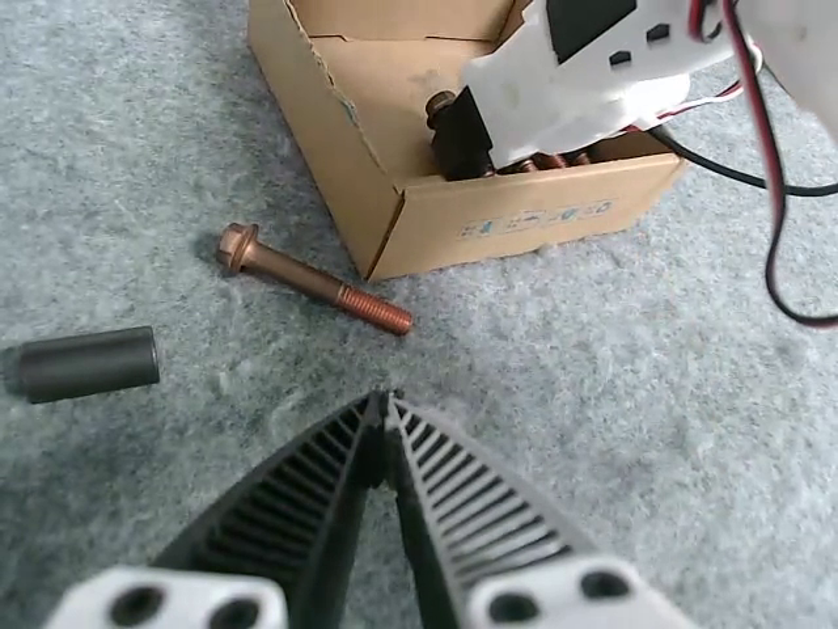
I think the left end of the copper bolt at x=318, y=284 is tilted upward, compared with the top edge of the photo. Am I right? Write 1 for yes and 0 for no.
1

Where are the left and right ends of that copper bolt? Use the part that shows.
x=219, y=240 and x=411, y=326

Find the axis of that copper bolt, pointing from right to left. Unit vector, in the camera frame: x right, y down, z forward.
x=-0.89, y=-0.41, z=-0.21

